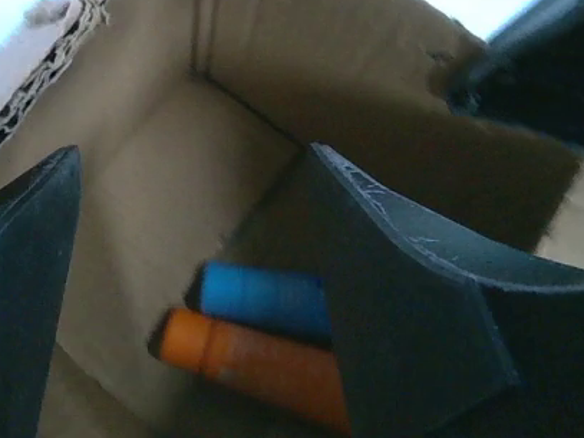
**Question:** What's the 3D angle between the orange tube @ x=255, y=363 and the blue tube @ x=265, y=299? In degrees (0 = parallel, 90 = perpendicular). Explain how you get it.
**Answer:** Ends: left x=163, y=329; right x=354, y=399
Axis, right to left (right, down, forward): [-0.96, -0.28, -0.04]
Other ends: right x=334, y=314; left x=200, y=285
Other axis, left to right: [0.98, 0.18, 0.08]
Result: 7 degrees

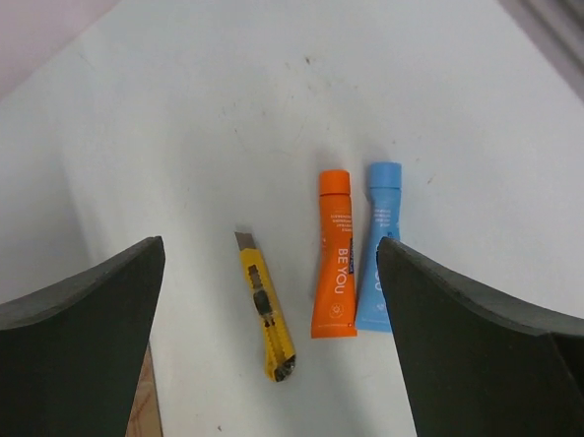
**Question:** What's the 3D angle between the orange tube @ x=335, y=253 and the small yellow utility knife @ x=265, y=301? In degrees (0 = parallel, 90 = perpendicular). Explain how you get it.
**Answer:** Ends: upper x=336, y=170; lower x=334, y=339
Axis, lower to upper (right, down, forward): [0.03, -1.00, 0.08]
Other ends: upper x=242, y=230; lower x=289, y=378
Other axis, lower to upper: [-0.33, -0.90, 0.30]
Result: 25 degrees

